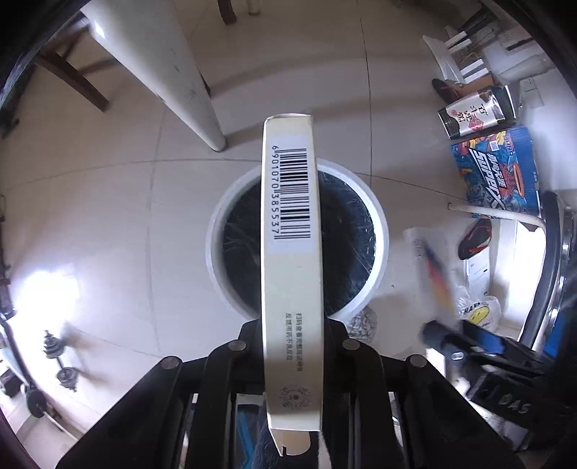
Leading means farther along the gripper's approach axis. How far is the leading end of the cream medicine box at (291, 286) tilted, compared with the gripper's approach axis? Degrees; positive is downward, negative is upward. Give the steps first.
Ends: upper (288, 114); lower (294, 455)
Axis, lower to upper (right, down, forward): [-0.02, -0.98, 0.18]
Fingers: [-0.01, -0.21, 0.98]
Result: -68
